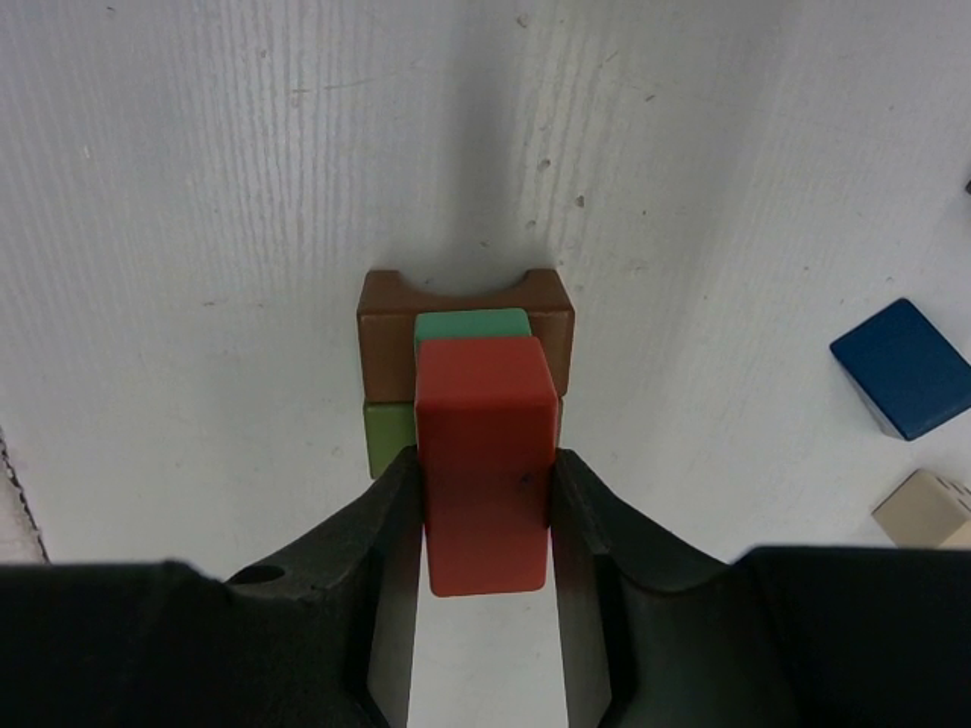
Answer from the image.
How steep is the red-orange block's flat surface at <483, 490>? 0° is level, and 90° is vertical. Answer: 6 deg
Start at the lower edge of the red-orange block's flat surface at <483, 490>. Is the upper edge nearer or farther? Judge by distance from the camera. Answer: nearer
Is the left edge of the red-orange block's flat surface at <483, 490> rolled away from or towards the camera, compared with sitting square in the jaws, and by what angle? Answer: towards the camera by 5 deg
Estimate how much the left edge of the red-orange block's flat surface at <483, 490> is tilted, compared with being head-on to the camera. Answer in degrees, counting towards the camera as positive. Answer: 4
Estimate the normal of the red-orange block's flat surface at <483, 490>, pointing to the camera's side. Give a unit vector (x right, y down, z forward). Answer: (0.06, 0.42, -0.91)
